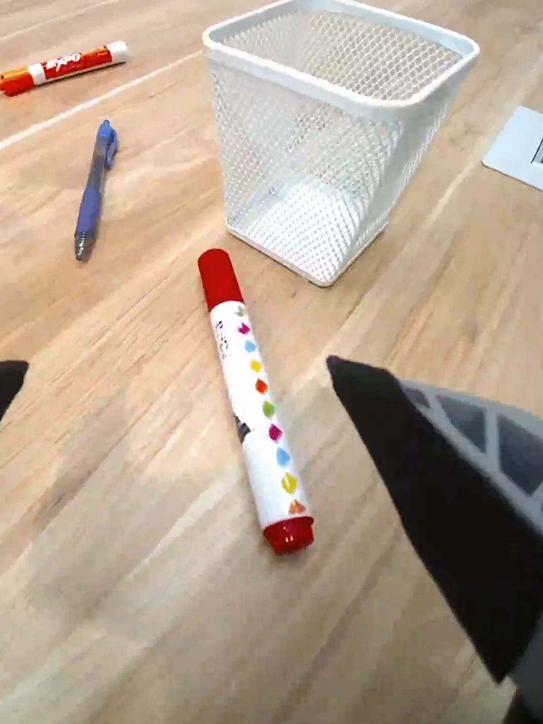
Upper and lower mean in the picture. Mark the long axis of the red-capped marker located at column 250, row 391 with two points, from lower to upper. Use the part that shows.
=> column 293, row 551 and column 210, row 249
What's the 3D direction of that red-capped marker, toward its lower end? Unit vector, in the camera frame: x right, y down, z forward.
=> x=0.26, y=0.82, z=-0.51
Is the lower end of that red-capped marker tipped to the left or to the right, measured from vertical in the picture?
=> right
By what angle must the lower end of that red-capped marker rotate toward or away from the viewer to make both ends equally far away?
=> turn it away from the viewer by 31°
